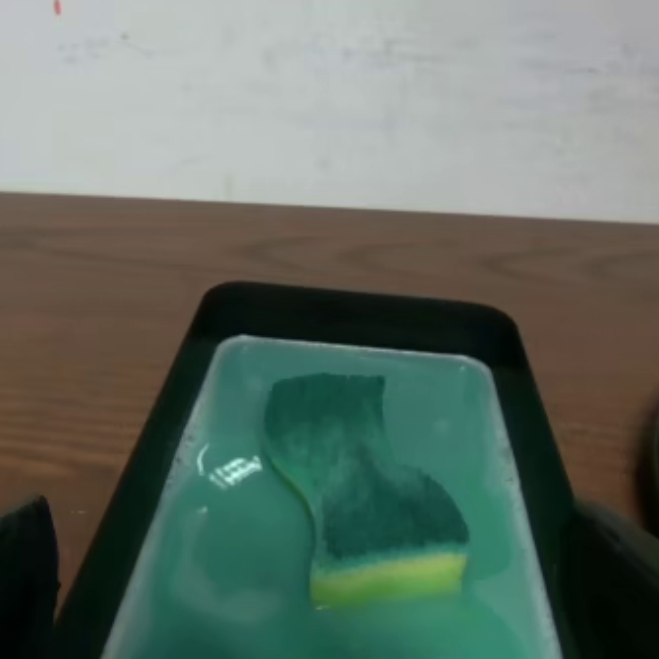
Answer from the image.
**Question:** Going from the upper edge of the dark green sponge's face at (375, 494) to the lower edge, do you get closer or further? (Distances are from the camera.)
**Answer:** Closer.

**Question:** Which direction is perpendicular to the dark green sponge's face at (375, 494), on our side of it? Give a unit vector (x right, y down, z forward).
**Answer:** [0.06, -0.82, -0.56]

